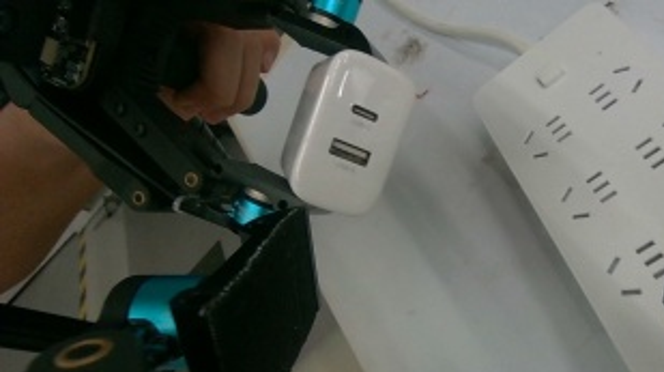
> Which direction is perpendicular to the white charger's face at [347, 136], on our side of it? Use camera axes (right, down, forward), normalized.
x=0.09, y=0.14, z=-0.99
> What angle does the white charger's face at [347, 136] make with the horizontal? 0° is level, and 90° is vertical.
64°
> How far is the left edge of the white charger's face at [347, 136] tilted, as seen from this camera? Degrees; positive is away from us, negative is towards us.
-7
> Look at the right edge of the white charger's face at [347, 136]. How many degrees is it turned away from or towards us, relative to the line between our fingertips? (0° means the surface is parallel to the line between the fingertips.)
away by 19°
